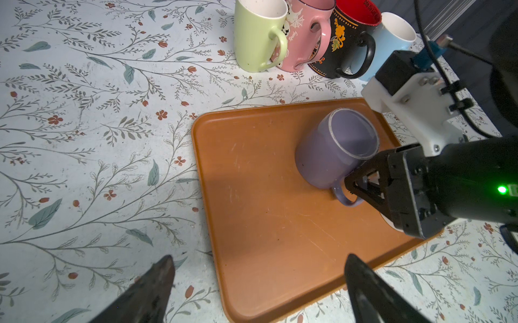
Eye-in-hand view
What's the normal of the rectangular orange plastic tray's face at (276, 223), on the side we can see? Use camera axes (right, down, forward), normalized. (0.23, -0.42, -0.88)
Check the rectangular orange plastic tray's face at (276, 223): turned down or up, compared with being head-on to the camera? Up
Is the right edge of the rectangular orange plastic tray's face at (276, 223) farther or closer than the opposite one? Farther
